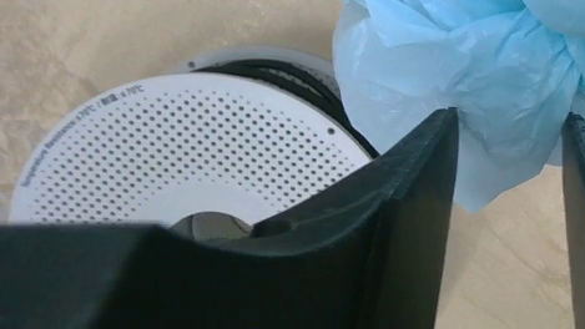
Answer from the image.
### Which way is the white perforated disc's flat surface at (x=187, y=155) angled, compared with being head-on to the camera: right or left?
left

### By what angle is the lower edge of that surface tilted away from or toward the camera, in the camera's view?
away by 24°

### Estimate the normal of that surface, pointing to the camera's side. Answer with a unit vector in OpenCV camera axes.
x=-0.35, y=0.39, z=-0.85

